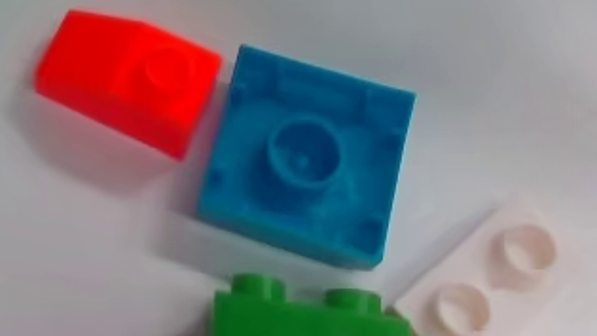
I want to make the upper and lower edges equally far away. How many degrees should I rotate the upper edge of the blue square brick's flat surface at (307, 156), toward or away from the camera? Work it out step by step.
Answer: Normal (right, down, forward): (0.12, -0.28, -0.95)
Result: Turn it toward the camera by 17 degrees
